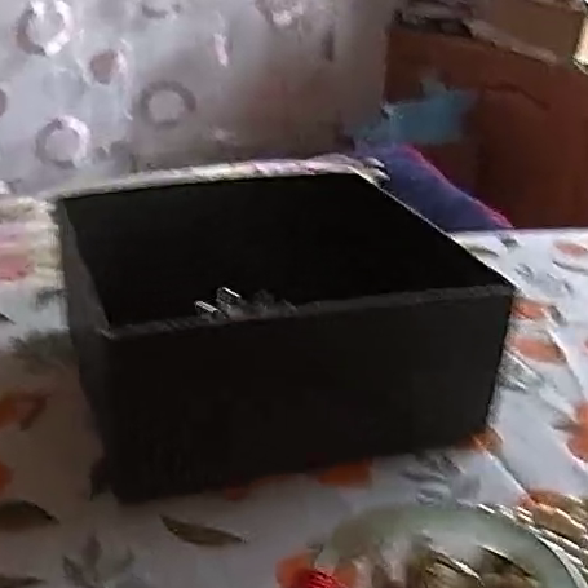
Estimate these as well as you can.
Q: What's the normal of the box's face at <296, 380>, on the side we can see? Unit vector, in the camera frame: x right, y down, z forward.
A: (0.34, 0.43, -0.84)
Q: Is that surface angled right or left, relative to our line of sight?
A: right
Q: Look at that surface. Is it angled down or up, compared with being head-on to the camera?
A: down
